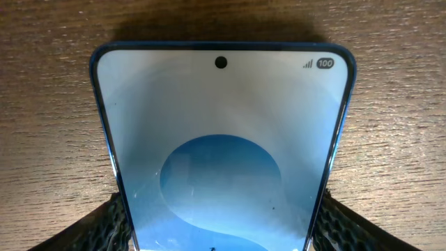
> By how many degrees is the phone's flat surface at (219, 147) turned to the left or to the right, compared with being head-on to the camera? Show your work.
Normal (right, down, forward): (-0.01, 0.44, -0.90)
Result: left by 2 degrees
